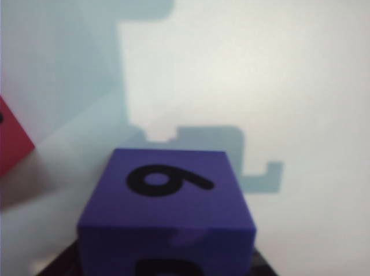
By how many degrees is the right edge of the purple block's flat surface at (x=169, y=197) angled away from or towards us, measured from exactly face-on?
away by 3°

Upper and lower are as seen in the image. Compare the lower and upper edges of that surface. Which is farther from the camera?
upper

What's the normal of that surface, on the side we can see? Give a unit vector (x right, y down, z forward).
[0.06, -0.94, -0.33]

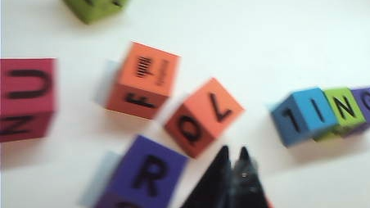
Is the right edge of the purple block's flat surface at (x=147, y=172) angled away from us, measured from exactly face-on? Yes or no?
yes

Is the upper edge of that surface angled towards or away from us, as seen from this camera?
away

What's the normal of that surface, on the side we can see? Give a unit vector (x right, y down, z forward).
[0.35, -0.45, -0.82]

